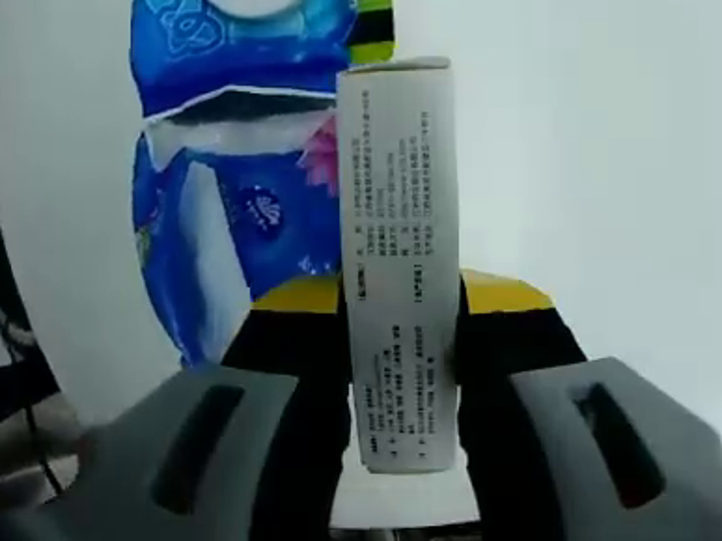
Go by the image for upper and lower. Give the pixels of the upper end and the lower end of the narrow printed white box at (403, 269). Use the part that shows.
(398, 59) and (408, 474)
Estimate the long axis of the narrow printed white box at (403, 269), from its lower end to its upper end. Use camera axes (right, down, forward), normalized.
[-0.03, -0.96, -0.28]
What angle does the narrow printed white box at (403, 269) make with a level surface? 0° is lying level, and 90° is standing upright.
7°
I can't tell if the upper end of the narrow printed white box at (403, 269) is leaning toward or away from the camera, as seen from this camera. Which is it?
toward the camera
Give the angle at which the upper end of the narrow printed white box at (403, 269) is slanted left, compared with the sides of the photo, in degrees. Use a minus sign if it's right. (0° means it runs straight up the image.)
1
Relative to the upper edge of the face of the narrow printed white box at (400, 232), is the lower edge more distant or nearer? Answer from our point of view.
more distant
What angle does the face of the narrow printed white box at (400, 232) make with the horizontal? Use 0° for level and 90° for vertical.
9°
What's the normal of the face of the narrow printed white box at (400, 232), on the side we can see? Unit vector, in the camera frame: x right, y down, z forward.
[-0.21, 0.28, -0.94]
